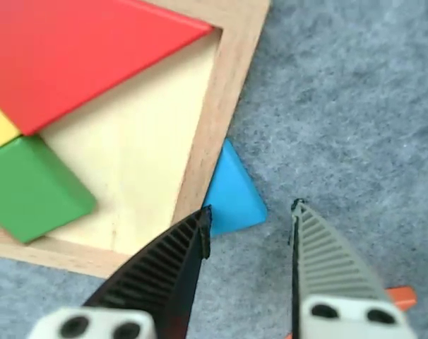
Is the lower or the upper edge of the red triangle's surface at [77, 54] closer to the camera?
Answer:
the upper edge
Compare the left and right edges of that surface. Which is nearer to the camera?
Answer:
the right edge
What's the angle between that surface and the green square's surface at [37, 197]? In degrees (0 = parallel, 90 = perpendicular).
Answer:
1°
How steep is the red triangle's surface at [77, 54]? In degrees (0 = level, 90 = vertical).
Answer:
1°
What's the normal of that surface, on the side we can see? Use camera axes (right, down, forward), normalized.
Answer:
x=-0.07, y=0.50, z=-0.87
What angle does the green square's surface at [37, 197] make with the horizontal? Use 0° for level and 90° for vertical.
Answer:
2°
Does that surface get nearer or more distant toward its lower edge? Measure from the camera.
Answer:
more distant
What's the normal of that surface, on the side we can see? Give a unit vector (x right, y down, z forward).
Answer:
x=-0.05, y=0.51, z=-0.86
